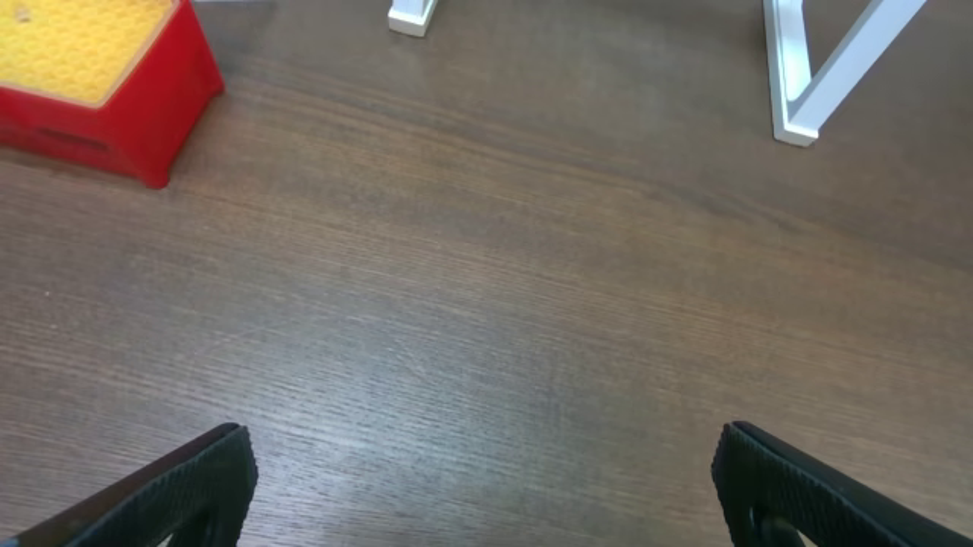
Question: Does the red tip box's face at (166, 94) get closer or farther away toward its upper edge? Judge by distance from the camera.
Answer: Closer.

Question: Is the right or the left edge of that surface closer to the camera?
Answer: Left.

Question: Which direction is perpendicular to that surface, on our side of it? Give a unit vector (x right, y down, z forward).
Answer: (0.96, 0.29, 0.07)

